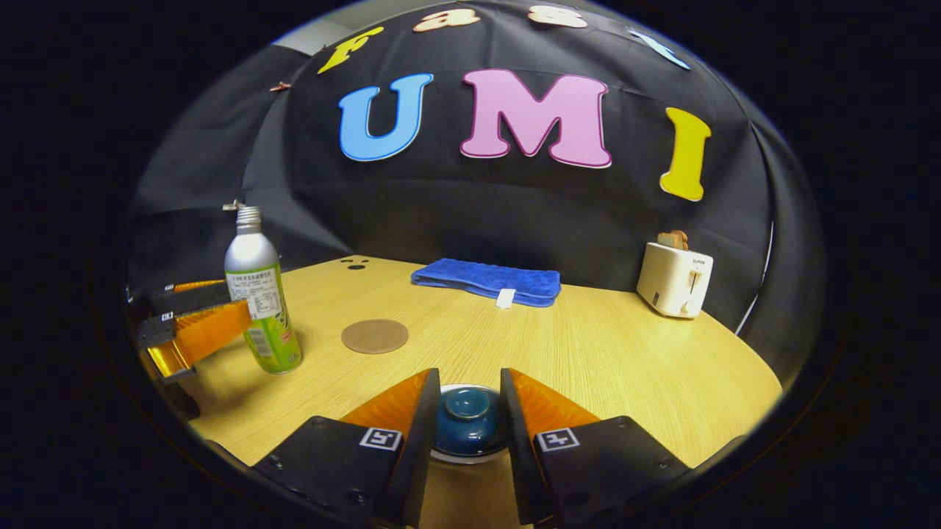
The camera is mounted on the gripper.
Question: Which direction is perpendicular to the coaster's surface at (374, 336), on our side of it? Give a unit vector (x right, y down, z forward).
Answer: x=0.09, y=-0.98, z=-0.18

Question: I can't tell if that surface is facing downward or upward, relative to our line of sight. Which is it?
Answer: up

